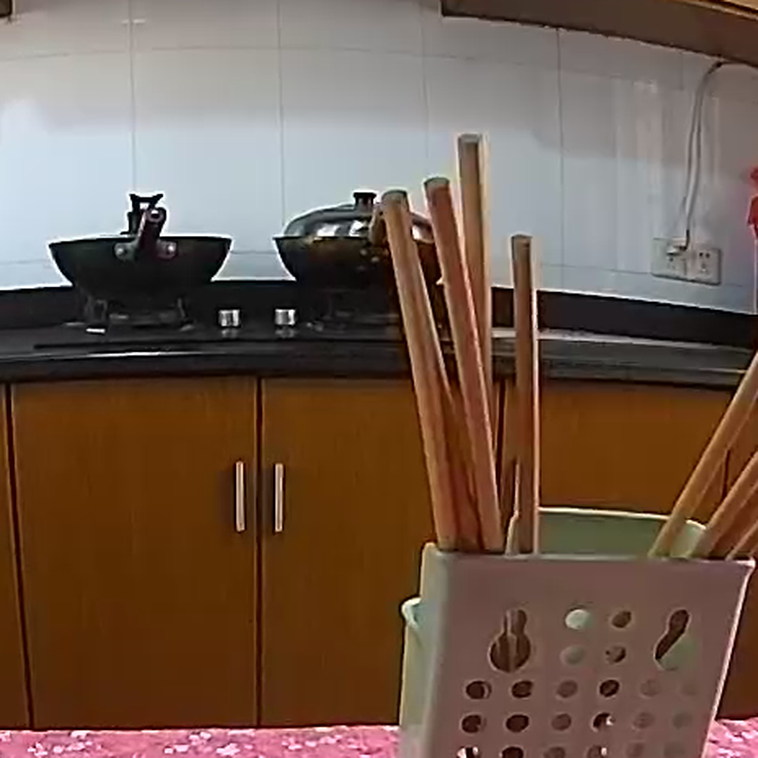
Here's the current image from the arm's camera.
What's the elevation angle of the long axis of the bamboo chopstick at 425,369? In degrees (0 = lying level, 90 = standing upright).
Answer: 58 degrees
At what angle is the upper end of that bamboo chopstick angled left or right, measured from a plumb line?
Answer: left by 11 degrees
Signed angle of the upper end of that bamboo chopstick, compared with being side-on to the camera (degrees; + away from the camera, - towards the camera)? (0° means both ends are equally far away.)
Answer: -36
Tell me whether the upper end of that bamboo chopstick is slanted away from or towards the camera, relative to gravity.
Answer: towards
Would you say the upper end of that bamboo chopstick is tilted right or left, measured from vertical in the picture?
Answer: left
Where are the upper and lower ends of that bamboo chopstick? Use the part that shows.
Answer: 393,190 and 452,550
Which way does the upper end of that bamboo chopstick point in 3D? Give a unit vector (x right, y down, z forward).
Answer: x=-0.15, y=-0.81, z=-0.56
